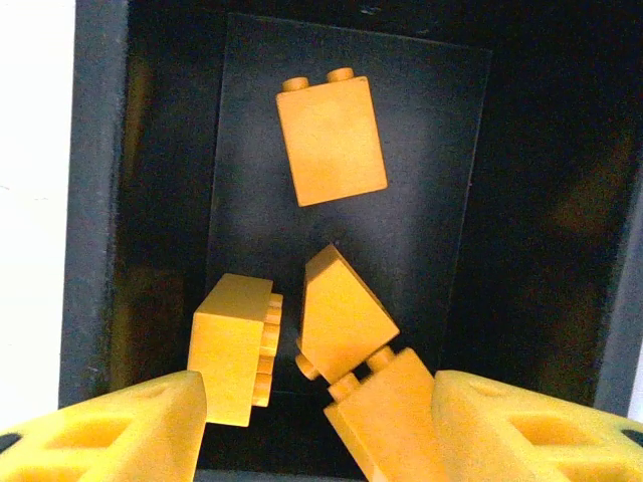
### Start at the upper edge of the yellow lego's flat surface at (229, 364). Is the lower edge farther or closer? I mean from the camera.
Farther.

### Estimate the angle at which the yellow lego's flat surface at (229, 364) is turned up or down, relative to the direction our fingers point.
17 deg up.

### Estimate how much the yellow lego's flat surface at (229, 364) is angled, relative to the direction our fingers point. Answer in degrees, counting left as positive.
-3

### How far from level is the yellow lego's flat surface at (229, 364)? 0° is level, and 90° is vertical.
1 deg.

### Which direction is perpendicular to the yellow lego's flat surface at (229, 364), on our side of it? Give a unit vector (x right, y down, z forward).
[0.06, 0.15, -0.99]

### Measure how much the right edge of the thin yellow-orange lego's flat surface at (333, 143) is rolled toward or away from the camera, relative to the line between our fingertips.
2 deg away from the camera.

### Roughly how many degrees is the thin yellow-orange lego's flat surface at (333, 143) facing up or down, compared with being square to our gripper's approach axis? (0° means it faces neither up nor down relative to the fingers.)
17 deg up.

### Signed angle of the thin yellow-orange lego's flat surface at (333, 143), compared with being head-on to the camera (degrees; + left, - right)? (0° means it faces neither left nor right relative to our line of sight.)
-5

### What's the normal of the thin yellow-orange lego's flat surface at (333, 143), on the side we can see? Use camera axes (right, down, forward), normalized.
[0.06, 0.14, -0.99]

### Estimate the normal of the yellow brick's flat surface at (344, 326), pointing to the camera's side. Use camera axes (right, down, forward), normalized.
[0.04, 0.11, -0.99]

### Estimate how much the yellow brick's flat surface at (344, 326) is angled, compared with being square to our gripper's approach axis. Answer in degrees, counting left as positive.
-2

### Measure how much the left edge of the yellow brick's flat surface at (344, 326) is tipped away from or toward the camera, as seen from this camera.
6 deg toward the camera.

